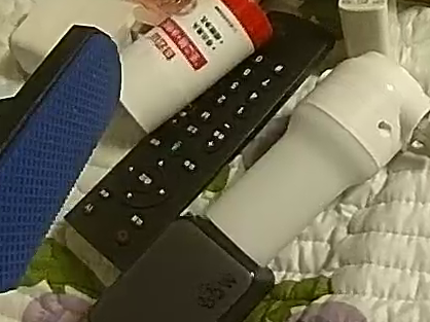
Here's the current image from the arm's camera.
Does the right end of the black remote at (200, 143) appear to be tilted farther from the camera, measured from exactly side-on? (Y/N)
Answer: Y
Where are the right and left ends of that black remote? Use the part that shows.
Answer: (322, 25) and (78, 255)
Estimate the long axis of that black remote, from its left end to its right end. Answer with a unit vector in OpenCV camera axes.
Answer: [0.69, -0.69, 0.20]
